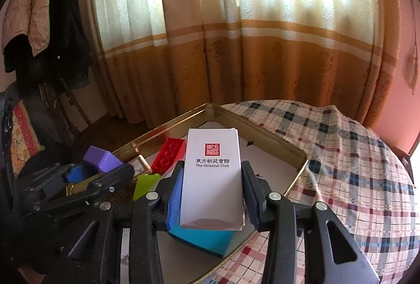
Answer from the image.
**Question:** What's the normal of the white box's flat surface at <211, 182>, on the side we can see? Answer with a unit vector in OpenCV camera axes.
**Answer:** x=-0.03, y=-0.55, z=-0.84

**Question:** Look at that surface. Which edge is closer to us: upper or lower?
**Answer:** Lower.

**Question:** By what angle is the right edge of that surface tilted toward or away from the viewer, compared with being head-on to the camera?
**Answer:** 2° toward.

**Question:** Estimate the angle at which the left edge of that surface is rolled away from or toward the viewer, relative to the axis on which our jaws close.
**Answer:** 2° away.

